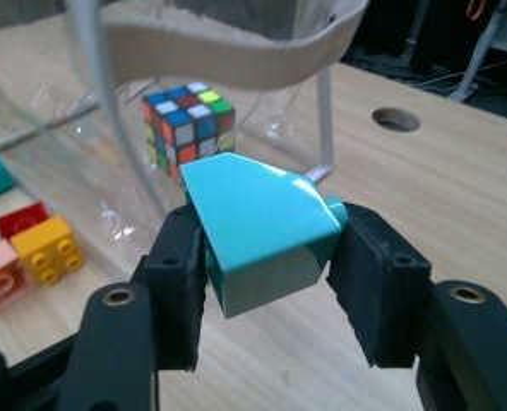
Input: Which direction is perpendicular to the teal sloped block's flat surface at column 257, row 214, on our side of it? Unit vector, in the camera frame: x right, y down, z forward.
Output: [0.03, -0.63, -0.77]
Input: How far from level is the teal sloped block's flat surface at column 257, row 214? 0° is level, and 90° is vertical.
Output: 7°
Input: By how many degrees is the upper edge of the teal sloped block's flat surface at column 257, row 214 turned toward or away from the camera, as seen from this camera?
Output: away by 38°
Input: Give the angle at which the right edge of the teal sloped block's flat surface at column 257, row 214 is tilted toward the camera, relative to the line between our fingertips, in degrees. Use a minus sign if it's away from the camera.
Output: 1
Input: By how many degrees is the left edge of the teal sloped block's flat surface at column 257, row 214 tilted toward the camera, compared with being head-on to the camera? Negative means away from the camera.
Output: 2
